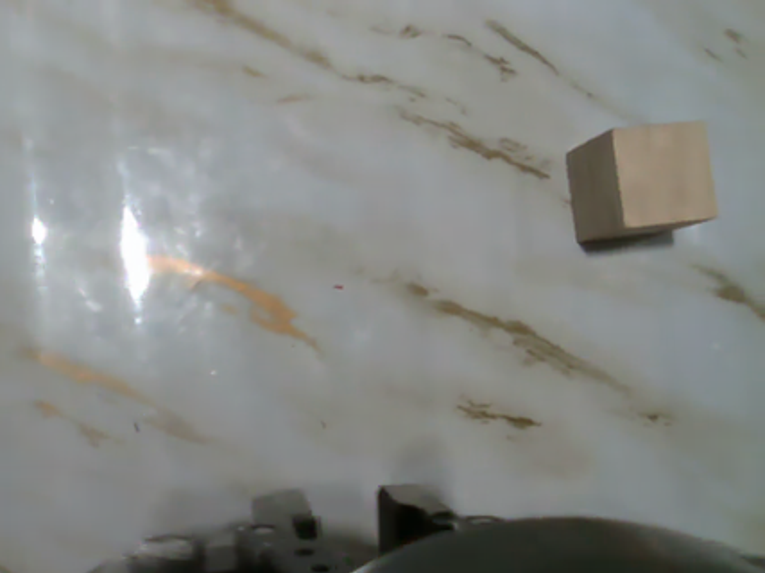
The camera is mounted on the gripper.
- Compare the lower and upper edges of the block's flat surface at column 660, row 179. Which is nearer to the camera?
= lower
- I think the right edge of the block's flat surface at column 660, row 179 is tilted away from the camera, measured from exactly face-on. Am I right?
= yes
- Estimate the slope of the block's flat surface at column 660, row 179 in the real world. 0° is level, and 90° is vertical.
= 0°
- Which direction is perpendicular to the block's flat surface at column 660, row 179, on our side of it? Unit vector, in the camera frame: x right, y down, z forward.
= x=0.28, y=-0.11, z=-0.95
